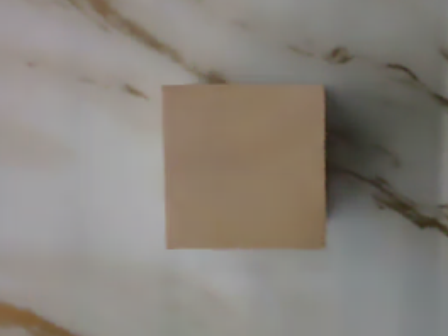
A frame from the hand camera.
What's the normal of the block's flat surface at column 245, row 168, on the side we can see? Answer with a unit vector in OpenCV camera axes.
x=-0.10, y=0.13, z=-0.99

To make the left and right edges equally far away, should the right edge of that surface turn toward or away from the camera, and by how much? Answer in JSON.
{"turn": "away", "degrees": 4}

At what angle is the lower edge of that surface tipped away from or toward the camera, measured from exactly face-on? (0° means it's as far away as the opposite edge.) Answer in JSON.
{"direction": "away", "degrees": 8}

